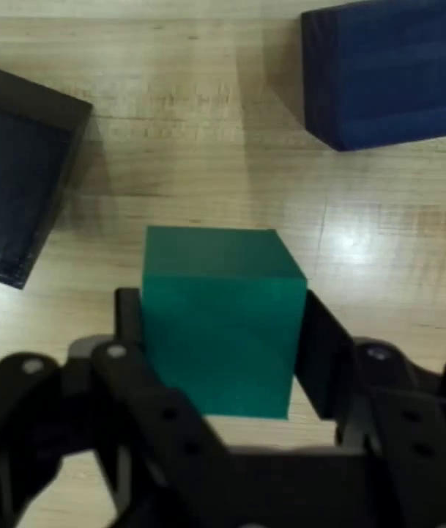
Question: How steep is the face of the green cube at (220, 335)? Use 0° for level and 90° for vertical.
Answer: 7°.

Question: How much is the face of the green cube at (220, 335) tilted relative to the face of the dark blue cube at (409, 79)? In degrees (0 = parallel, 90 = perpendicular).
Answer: 6°.

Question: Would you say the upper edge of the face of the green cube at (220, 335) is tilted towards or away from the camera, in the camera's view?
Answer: Towards.

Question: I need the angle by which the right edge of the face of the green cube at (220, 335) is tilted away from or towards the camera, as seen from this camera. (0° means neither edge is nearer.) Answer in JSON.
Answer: {"direction": "away", "degrees": 8}

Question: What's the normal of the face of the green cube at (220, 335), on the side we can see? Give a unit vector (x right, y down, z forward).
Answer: x=0.13, y=0.29, z=-0.95

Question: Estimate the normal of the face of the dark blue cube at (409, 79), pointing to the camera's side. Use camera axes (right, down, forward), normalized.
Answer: x=0.08, y=0.38, z=-0.92

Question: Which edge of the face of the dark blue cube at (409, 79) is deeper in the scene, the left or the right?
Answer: The right edge.

